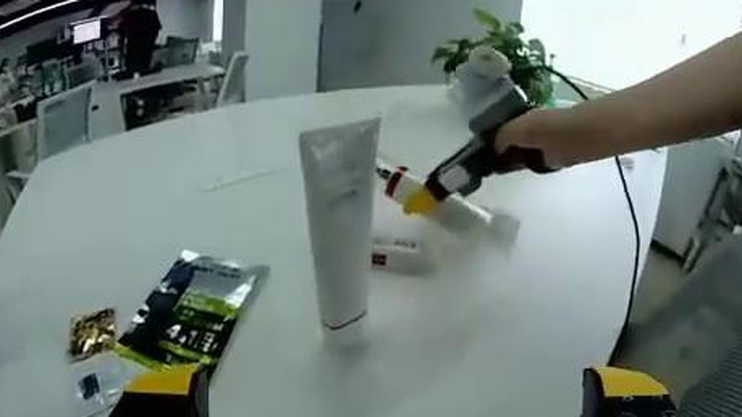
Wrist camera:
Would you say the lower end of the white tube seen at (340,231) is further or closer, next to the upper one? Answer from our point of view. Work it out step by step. Ends: lower (343,345); upper (341,118)
Axis, upper to lower (right, down, forward): (-0.04, 0.89, 0.46)
Result: Further
